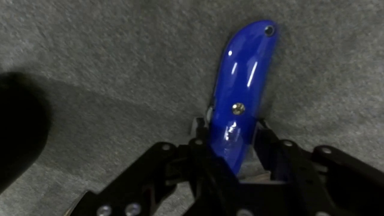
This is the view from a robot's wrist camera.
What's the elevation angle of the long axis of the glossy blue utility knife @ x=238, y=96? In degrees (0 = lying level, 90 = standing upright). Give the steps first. Ends: upper x=255, y=18; lower x=223, y=170
Axis, lower to upper (right, down, forward): x=0.12, y=-0.92, z=-0.36
Up: x=-0.03, y=0.40, z=-0.92
Result: 2 degrees.
